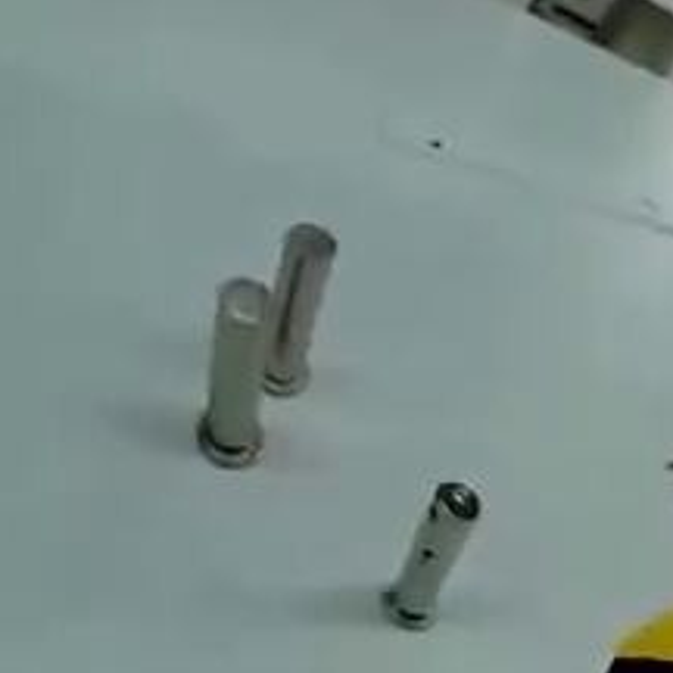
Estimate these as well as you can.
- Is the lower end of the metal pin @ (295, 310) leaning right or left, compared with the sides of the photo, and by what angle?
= left by 11 degrees
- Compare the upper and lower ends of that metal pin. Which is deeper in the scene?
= lower
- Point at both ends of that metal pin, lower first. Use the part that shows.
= (281, 397) and (314, 225)
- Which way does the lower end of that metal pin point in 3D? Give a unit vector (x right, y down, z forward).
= (-0.20, 0.75, 0.64)
